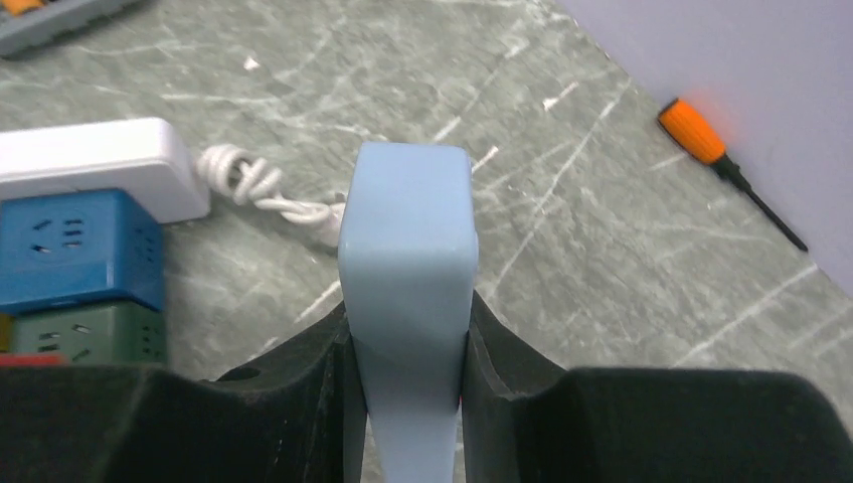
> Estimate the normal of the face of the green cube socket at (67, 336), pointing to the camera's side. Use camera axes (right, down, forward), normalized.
[0.17, -0.34, -0.93]
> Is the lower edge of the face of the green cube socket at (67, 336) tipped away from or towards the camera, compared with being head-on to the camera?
Towards.
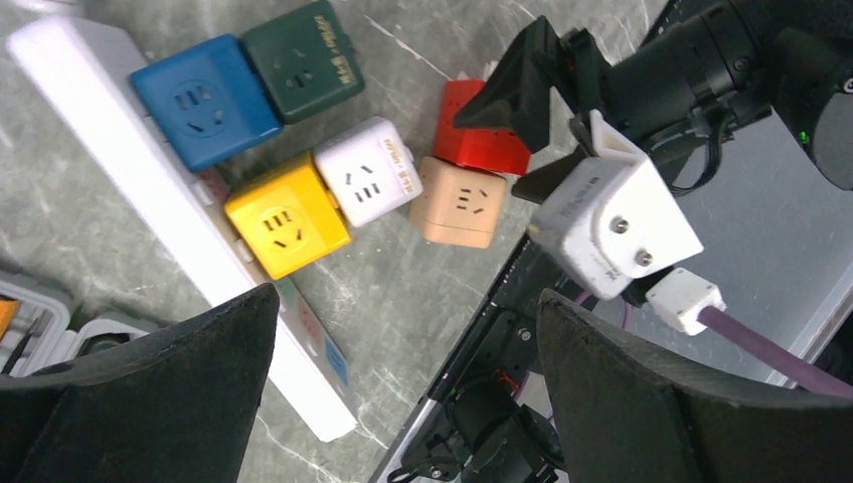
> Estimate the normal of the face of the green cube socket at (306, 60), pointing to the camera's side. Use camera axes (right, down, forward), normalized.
[0.25, 0.33, -0.91]
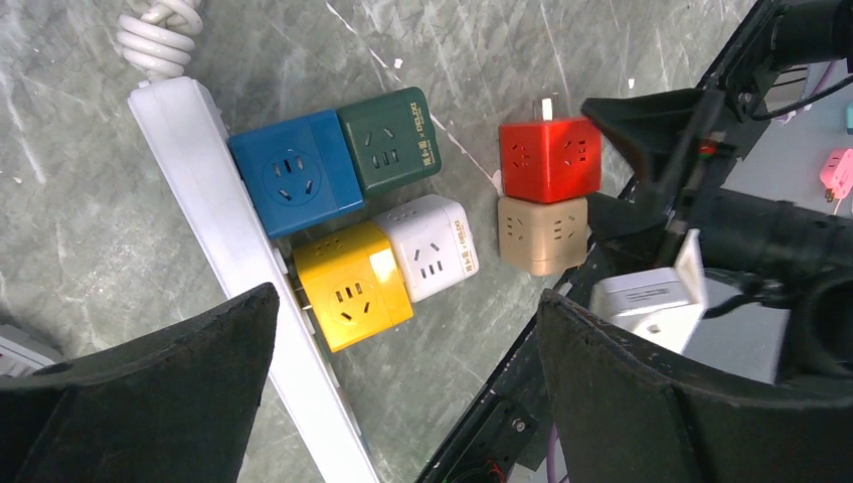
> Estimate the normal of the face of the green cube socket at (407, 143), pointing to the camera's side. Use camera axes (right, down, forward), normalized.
[0.36, 0.23, -0.90]
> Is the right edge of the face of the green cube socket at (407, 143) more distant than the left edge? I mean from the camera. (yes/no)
Yes.
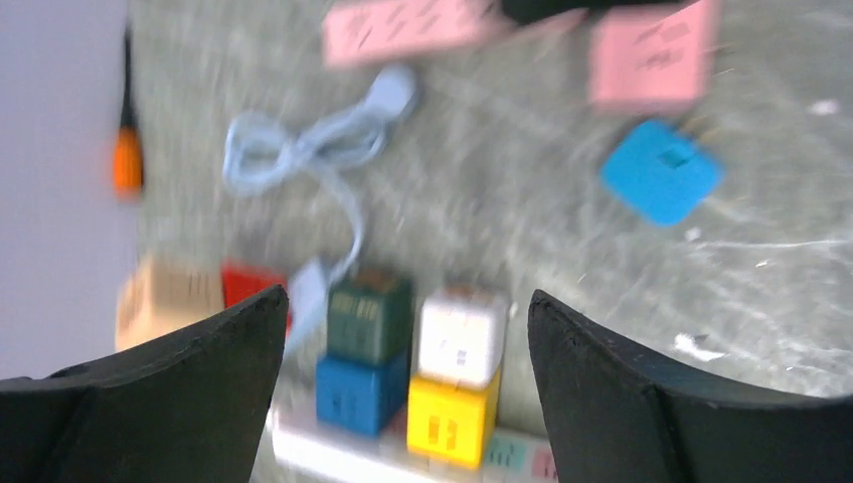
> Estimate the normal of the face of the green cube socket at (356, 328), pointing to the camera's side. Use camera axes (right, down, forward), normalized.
[-0.37, 0.16, -0.92]
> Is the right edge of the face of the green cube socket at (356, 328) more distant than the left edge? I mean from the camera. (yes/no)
No.
